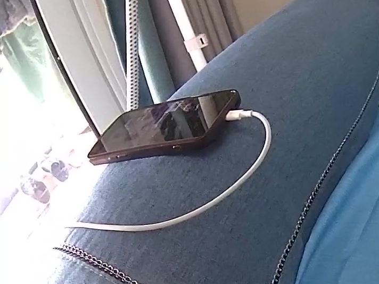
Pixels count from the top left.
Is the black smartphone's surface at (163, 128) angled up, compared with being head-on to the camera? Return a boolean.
true
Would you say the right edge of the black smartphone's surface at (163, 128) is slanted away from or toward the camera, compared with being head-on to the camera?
toward
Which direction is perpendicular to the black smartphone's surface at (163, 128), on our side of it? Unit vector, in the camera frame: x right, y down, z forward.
[-0.43, -0.77, -0.48]
